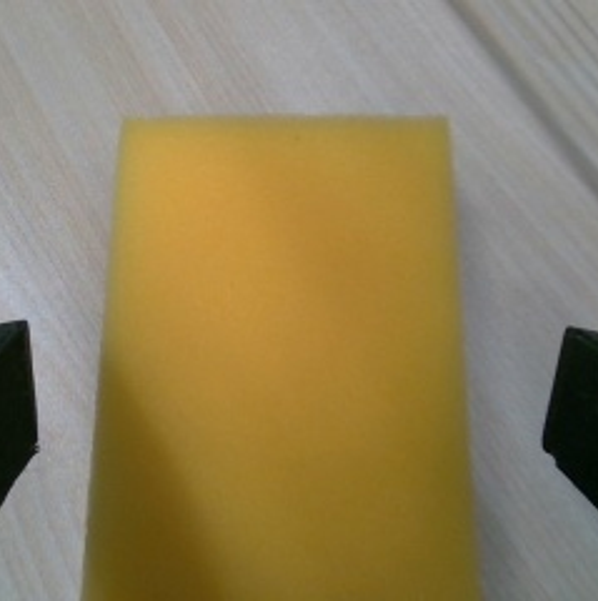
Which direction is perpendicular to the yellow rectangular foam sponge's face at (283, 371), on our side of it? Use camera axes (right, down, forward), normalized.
x=0.08, y=-0.20, z=-0.98
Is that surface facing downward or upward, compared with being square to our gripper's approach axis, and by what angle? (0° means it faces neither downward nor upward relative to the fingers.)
Upward by 30°
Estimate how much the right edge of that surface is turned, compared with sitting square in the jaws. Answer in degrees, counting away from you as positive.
-3
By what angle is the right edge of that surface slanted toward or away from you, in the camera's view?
Away from me by 3°
